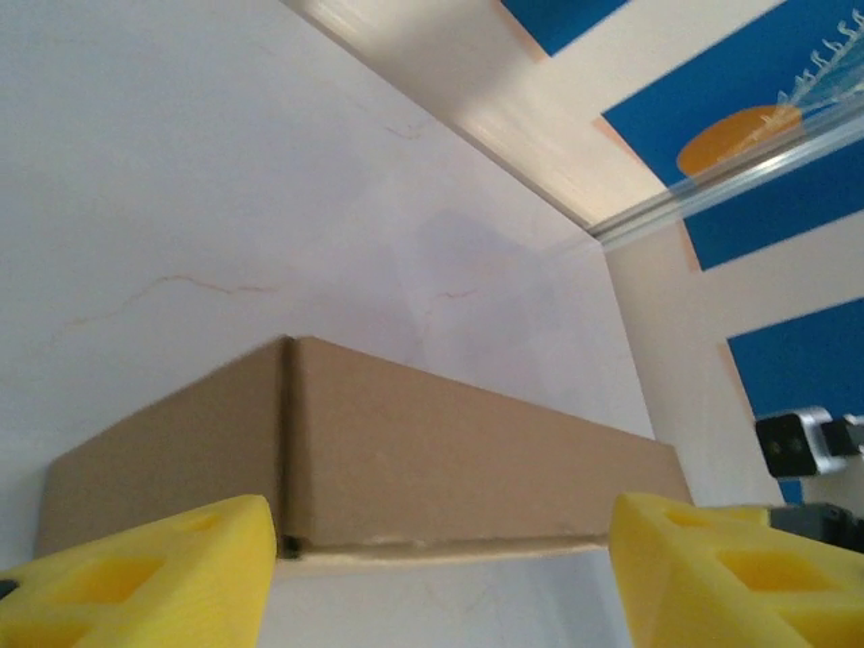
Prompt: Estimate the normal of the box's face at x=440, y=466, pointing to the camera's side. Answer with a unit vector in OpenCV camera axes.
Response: (0.72, -0.47, -0.51)

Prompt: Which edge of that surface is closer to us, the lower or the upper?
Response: the lower edge

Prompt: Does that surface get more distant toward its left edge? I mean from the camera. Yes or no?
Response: no

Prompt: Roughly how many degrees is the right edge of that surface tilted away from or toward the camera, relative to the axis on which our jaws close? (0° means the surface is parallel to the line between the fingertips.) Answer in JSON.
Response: {"direction": "away", "degrees": 48}

